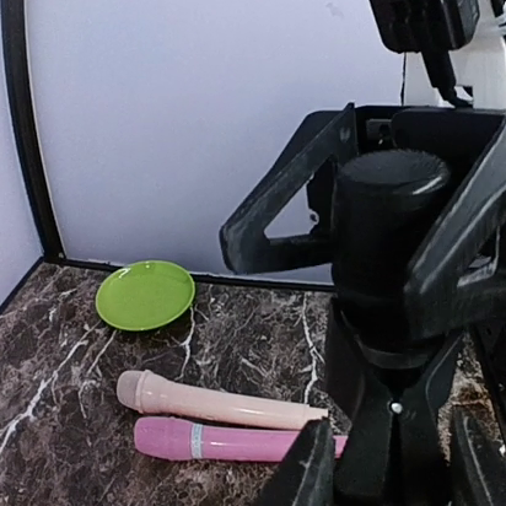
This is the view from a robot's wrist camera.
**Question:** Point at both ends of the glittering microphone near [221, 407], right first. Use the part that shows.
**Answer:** [326, 421] and [116, 385]

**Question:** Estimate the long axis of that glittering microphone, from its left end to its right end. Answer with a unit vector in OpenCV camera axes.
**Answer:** (0.98, 0.13, -0.15)

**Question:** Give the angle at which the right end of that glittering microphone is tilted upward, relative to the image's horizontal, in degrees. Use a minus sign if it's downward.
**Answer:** -10

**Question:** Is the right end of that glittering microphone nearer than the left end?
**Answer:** yes

